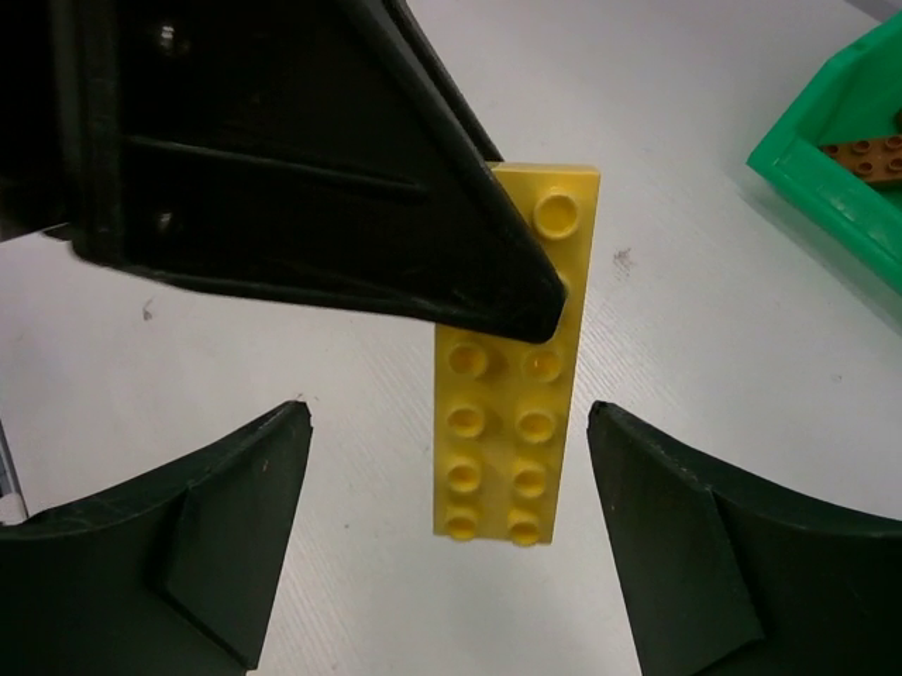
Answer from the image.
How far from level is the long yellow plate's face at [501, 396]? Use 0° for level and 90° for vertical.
42 deg
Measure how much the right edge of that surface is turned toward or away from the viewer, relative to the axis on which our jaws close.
5 deg toward the viewer
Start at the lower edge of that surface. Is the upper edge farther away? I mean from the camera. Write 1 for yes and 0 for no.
0
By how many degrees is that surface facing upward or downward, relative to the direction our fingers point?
27 deg upward
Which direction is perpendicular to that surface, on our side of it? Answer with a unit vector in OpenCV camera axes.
x=-0.09, y=0.37, z=-0.92
